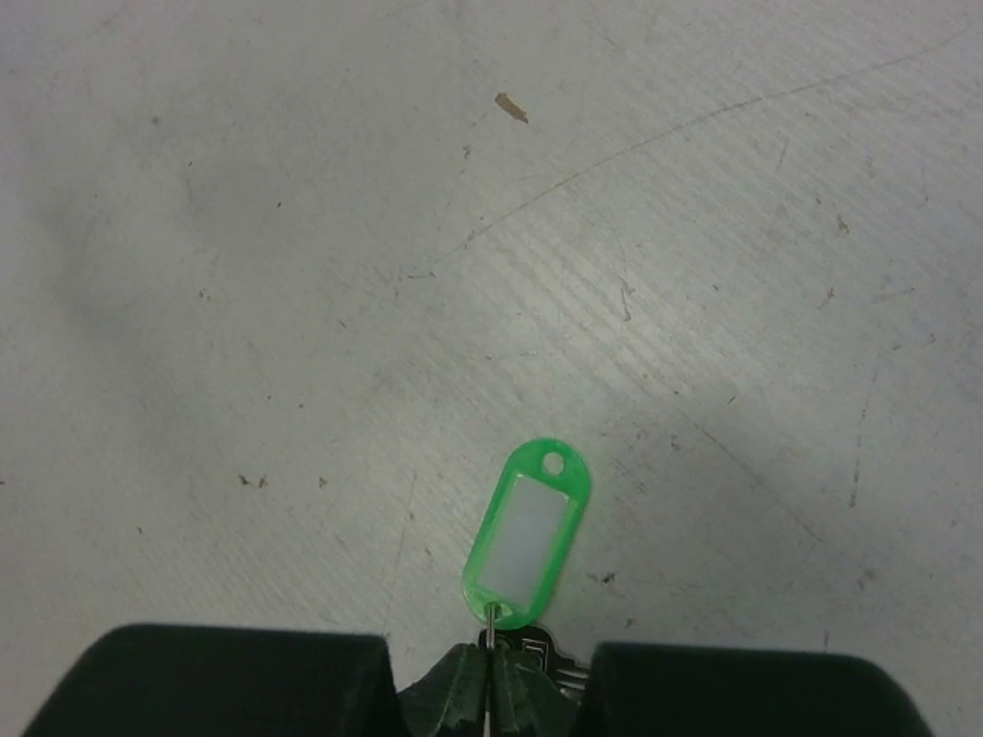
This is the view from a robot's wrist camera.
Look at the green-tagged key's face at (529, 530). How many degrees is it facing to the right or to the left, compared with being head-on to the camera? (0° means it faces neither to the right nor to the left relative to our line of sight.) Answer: To the left by 11 deg
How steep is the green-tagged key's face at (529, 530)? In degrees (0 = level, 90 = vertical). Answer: 4 deg
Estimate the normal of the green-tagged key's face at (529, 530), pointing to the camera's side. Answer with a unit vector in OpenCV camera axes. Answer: x=-0.25, y=-0.13, z=-0.96
